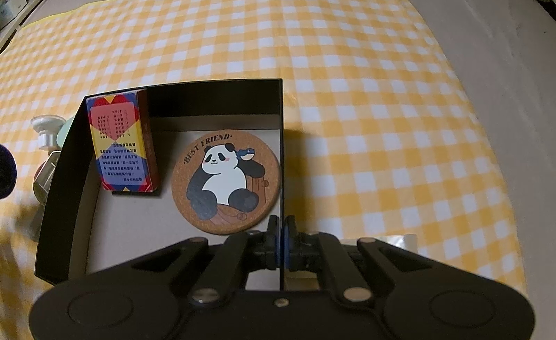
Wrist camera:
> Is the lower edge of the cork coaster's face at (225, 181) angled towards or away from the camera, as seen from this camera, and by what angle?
towards by 22 deg
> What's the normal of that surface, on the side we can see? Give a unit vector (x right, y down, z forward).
[-0.02, -0.41, -0.91]
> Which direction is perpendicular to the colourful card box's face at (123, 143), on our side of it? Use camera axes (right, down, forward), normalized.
[-0.01, 0.37, -0.93]
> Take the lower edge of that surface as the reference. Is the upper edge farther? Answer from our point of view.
no
